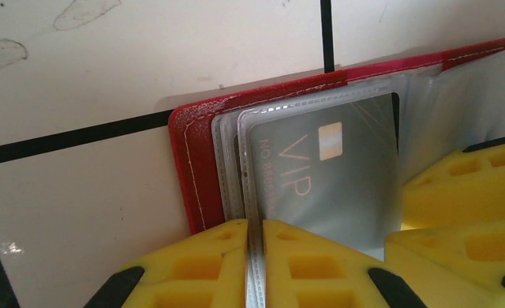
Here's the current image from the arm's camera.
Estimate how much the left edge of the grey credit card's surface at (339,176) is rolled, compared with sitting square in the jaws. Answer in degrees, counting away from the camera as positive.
-23

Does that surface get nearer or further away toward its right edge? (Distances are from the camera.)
Further away.

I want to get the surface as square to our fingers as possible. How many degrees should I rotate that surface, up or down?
Turn it 16° down.

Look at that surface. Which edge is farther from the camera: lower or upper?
The lower edge.

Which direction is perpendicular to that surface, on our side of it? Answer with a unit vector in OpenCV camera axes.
x=0.39, y=0.26, z=-0.88

